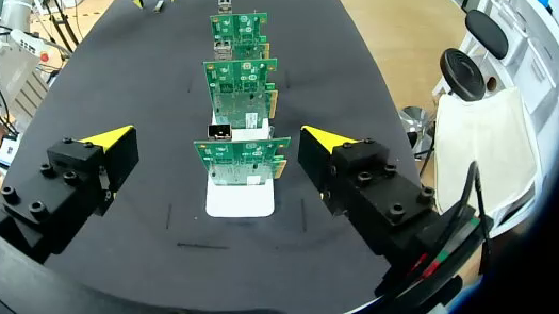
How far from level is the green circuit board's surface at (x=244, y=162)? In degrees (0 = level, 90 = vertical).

89°

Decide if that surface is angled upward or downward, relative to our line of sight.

Down

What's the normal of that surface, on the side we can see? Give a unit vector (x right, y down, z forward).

x=0.11, y=0.93, z=-0.36

